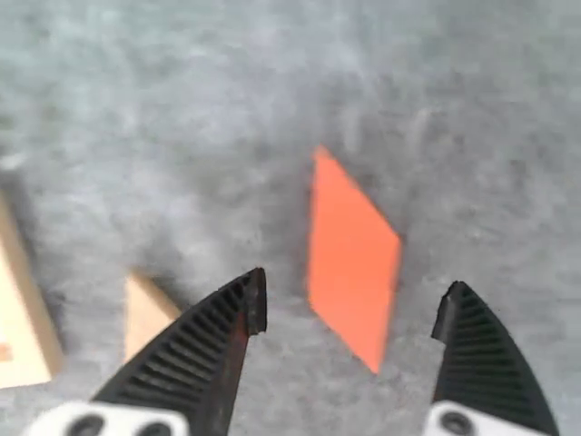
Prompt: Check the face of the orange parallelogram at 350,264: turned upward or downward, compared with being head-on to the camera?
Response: Down

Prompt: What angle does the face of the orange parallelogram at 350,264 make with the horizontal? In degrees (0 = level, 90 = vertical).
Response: 1°

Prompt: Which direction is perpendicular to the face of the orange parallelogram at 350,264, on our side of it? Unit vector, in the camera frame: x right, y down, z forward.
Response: x=-0.02, y=0.27, z=-0.96

